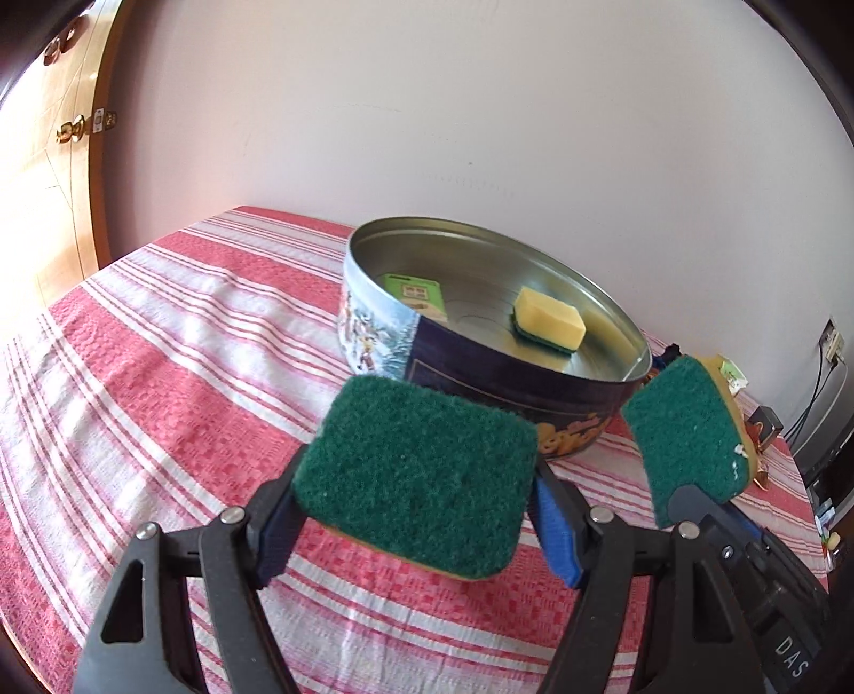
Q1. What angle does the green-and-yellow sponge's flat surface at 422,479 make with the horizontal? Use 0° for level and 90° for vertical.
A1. 17°

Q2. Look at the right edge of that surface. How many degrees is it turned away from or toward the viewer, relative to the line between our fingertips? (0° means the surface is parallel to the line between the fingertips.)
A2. away by 3°

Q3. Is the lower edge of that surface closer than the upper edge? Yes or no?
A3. yes

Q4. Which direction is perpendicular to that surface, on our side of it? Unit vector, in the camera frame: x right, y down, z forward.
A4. x=0.08, y=-0.63, z=-0.77

